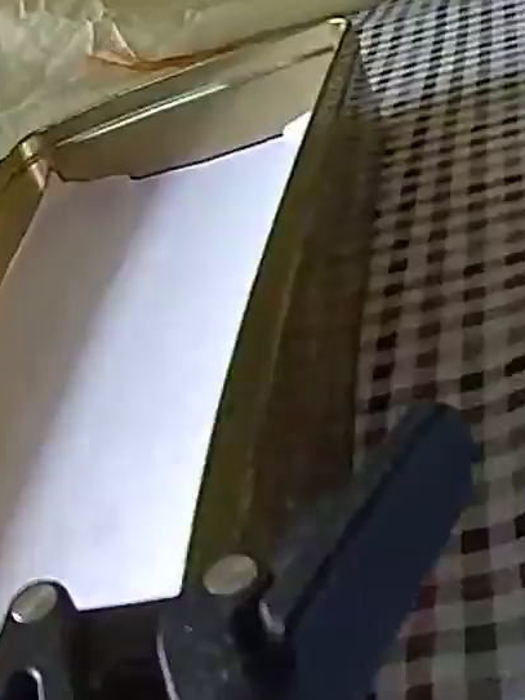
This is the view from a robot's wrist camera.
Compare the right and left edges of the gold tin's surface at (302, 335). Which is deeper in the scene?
the right edge
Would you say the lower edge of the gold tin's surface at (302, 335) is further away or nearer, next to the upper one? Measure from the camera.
nearer
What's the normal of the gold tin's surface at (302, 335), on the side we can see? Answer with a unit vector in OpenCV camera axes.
x=0.86, y=-0.24, z=-0.44
